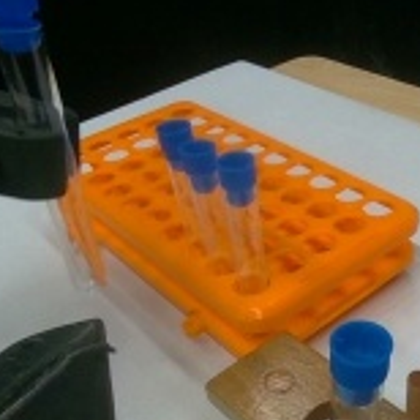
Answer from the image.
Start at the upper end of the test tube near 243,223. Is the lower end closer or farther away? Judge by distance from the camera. farther away
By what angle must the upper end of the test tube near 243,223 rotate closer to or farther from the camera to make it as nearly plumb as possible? turn it 5 degrees farther from the camera
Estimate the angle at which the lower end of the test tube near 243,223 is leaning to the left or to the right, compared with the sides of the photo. 8 degrees right
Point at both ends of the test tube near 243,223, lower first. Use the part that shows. 254,293 and 233,151
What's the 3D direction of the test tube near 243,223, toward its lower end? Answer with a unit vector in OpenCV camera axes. [0.14, 0.79, 0.59]
